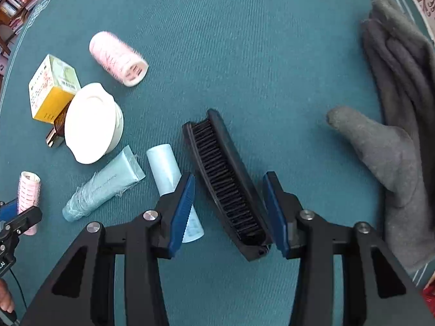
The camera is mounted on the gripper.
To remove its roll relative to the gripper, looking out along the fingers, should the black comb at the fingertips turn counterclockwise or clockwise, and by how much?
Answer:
Turn it clockwise by 27°
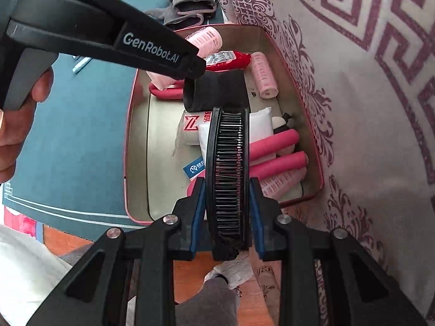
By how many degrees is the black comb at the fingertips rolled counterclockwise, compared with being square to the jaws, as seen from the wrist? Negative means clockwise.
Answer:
0
